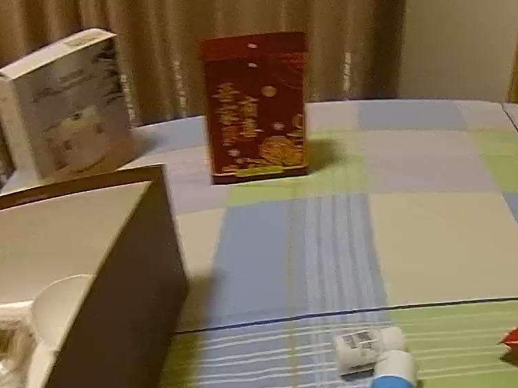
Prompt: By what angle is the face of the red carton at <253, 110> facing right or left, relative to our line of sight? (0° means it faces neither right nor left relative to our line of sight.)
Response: left by 4°

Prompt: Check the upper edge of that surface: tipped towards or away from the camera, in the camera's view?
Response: towards

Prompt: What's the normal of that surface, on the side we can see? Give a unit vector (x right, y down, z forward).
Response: x=-0.04, y=0.47, z=-0.88

